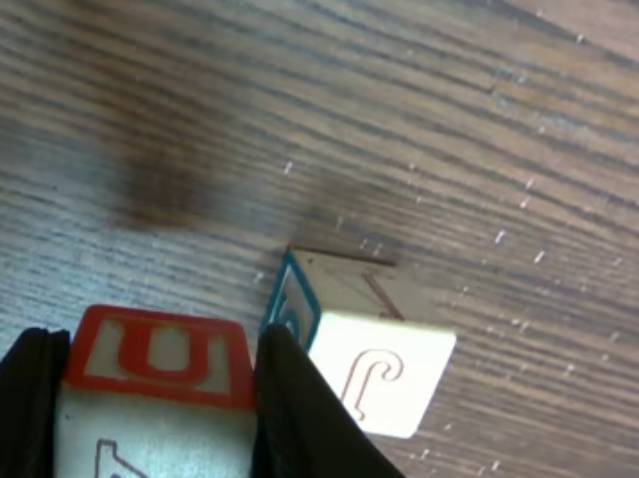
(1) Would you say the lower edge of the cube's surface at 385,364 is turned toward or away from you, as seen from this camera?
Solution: away from me
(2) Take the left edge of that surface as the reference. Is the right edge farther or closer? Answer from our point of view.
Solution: farther
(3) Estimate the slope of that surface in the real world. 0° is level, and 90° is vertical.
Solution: 2 degrees
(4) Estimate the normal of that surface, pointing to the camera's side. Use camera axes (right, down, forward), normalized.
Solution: x=0.31, y=0.44, z=-0.84
